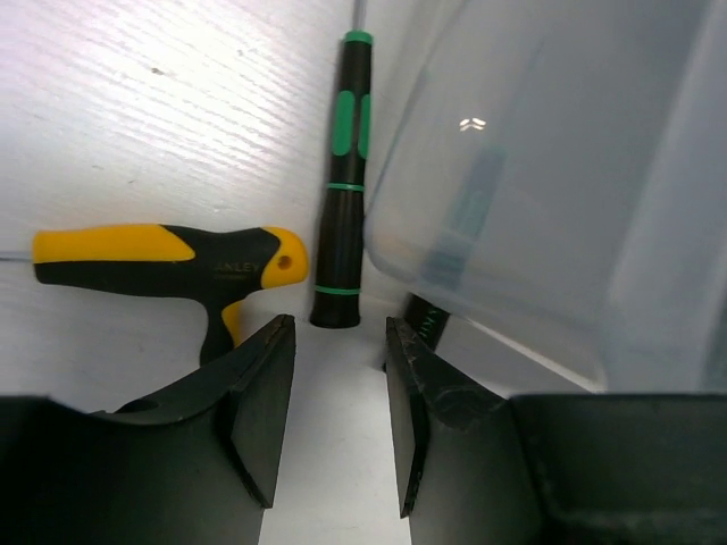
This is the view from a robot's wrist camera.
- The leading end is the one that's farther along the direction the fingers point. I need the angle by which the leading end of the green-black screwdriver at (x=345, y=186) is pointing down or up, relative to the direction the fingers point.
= up by 45°
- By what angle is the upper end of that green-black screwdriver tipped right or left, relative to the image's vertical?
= right by 5°
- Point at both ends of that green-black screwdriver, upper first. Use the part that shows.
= (x=359, y=25) and (x=332, y=328)
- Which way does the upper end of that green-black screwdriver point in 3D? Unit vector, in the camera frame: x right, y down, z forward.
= [0.09, -0.99, -0.08]
